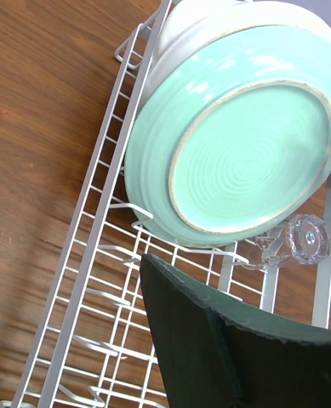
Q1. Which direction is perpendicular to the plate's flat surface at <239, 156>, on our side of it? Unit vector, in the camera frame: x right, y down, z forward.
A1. x=0.35, y=0.51, z=-0.79

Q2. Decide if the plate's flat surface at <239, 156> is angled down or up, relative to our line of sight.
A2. Down

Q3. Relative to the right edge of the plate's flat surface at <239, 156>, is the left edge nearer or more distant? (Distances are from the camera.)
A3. Nearer

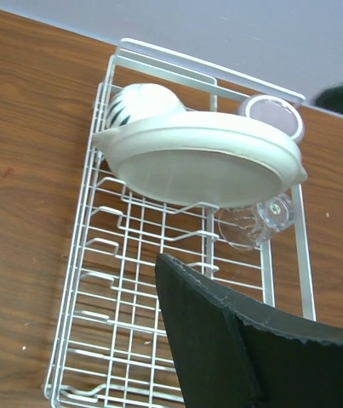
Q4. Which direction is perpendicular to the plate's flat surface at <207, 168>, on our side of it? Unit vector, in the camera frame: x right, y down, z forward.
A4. x=-0.11, y=0.94, z=-0.33

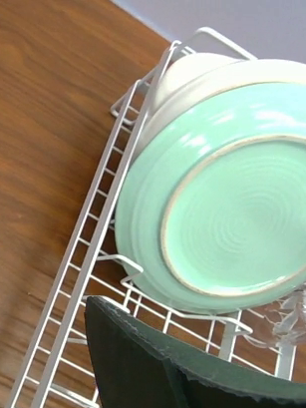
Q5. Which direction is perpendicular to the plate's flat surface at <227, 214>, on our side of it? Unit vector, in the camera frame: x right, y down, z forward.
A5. x=0.32, y=0.33, z=-0.89

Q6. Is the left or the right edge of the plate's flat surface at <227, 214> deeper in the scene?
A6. The right edge

